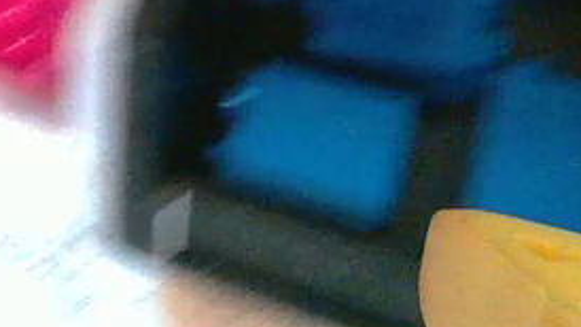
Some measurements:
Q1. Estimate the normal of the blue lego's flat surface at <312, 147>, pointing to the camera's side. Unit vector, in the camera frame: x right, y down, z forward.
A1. x=-0.04, y=-0.23, z=-0.97

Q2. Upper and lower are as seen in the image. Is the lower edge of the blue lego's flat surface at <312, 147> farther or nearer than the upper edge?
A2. Nearer.

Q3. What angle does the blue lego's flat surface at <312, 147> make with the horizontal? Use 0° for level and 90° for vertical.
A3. 3°.

